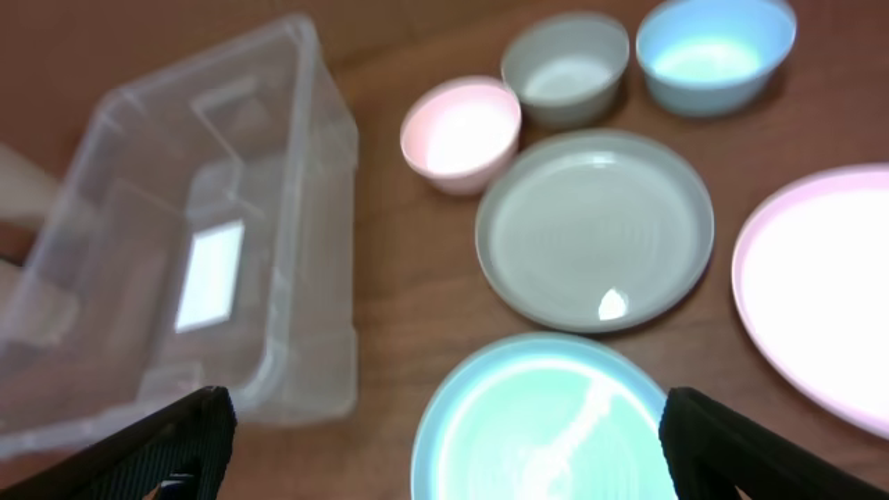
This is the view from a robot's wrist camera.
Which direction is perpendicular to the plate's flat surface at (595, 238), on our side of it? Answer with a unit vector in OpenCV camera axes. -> x=-0.31, y=-0.48, z=-0.82
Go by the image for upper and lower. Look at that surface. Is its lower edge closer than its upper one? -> yep
